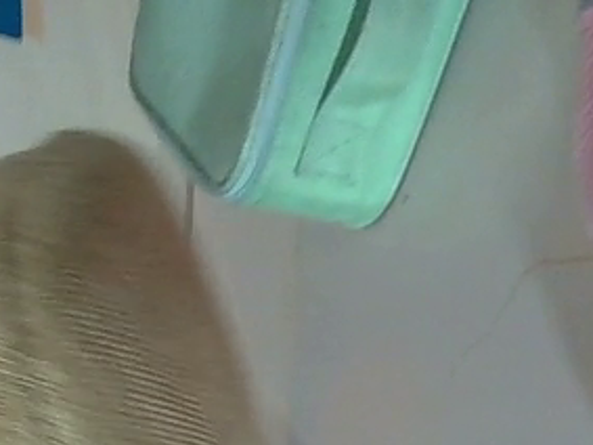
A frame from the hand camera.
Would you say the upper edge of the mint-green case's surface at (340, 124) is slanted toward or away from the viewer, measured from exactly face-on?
Toward.

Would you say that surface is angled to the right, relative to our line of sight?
Yes.

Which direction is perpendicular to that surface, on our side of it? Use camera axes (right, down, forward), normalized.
x=0.36, y=0.55, z=-0.75

